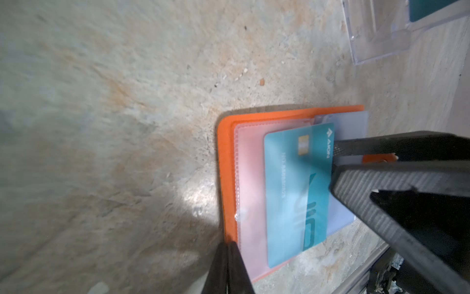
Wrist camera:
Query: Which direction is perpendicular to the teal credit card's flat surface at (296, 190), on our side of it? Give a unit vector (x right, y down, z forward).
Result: (0.45, 0.15, -0.88)
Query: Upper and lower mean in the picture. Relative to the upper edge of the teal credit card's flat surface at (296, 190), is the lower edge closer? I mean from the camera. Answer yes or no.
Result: No
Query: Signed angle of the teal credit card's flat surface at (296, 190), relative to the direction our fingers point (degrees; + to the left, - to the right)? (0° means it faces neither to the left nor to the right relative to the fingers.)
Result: -24
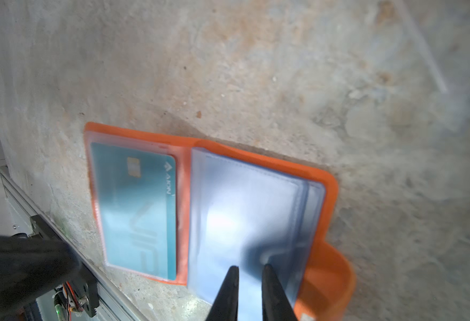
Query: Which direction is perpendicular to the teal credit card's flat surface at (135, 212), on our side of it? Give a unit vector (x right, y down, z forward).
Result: (-0.25, 0.25, -0.94)
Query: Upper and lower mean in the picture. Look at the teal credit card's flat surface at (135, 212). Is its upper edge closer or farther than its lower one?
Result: Closer
